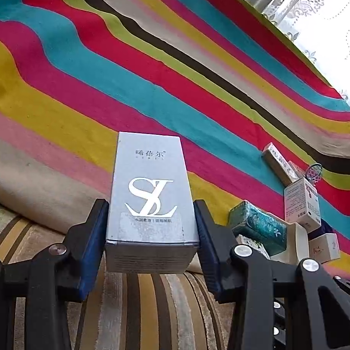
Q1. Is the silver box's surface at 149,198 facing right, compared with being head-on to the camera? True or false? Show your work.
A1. Normal (right, down, forward): x=0.18, y=-0.71, z=-0.68
Result: true

